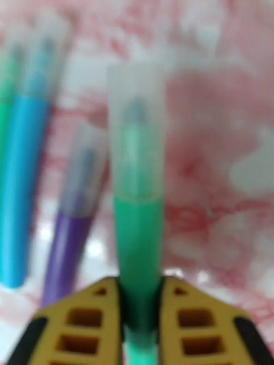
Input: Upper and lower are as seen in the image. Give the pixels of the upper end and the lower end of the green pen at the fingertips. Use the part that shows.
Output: (139, 63) and (139, 364)
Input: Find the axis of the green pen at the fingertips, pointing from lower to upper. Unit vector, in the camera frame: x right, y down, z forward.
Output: (0.00, -0.97, -0.26)
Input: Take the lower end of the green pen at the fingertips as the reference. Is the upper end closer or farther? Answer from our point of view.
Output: closer
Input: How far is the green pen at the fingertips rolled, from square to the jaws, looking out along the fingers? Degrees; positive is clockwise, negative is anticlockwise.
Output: 1
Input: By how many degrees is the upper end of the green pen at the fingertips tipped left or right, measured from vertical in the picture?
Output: 0 degrees
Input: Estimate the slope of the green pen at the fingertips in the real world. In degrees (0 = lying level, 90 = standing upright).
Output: 3 degrees
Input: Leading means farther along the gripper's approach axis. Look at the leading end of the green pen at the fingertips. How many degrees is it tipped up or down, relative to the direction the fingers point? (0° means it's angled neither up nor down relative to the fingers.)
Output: 73 degrees up
